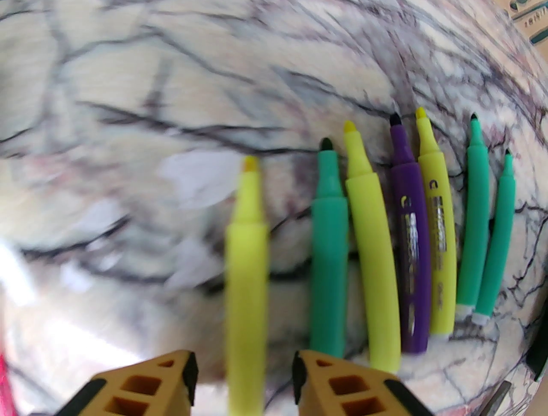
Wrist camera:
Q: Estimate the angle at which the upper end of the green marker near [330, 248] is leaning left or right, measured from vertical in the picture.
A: 0 degrees
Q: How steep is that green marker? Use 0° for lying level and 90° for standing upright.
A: 1 degree
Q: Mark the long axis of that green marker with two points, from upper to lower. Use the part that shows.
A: [325, 138] and [325, 357]
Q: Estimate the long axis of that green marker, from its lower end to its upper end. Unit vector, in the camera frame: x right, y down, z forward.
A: (-0.01, -0.99, 0.10)
